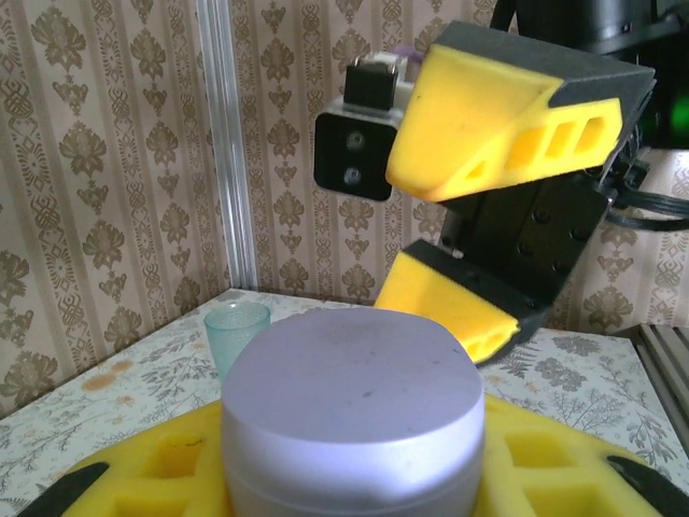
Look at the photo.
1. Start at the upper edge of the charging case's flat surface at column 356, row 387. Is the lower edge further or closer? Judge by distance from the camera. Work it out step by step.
Normal (right, down, forward): x=0.00, y=-0.96, z=-0.28
Result: closer
